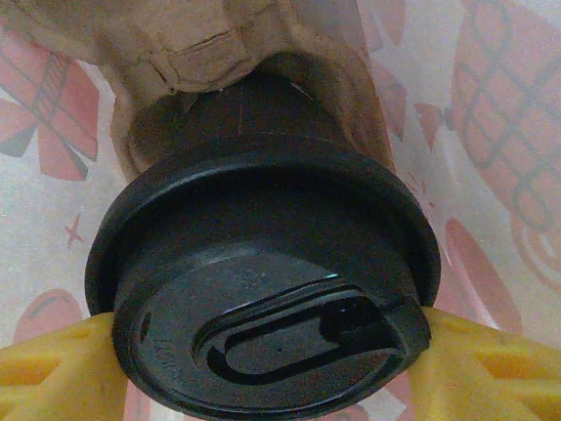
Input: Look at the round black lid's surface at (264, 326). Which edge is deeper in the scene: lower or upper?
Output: Lower.
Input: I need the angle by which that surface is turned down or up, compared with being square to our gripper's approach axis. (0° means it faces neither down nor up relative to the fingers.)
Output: 7 degrees down.
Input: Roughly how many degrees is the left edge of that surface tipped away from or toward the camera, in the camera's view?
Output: 3 degrees toward.
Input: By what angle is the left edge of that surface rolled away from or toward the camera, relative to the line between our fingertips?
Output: 1 degree toward.
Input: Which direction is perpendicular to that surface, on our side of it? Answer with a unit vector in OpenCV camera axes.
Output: [0.07, 0.59, -0.81]
